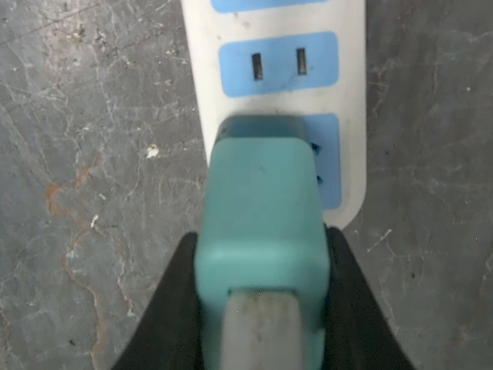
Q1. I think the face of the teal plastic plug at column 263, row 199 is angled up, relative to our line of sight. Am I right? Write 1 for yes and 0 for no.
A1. 1

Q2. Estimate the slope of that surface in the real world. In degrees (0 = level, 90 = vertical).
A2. 82 degrees

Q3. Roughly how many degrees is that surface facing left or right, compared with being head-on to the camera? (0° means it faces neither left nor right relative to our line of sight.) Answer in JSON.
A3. {"direction": "right", "degrees": 3}

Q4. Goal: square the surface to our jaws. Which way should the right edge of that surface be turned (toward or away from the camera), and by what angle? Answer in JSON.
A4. {"turn": "toward", "degrees": 1}

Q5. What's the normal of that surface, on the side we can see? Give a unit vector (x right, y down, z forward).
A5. [0.01, -0.68, -0.73]

